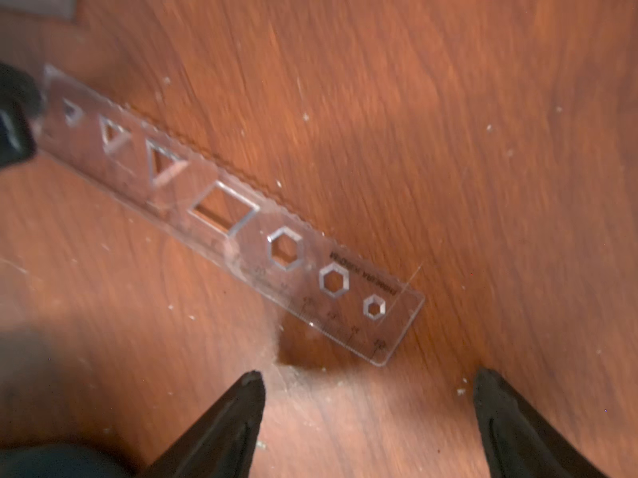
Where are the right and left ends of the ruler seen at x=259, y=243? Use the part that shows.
x=407, y=336 and x=20, y=92
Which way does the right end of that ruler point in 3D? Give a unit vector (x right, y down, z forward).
(0.84, 0.50, -0.19)
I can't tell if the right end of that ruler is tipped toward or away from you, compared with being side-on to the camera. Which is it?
Toward
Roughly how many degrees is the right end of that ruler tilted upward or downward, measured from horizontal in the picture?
Down by 32°
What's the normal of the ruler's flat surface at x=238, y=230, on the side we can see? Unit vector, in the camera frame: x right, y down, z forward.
(-0.30, 0.15, -0.94)
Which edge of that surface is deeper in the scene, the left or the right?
Left
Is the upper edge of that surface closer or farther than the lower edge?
Closer
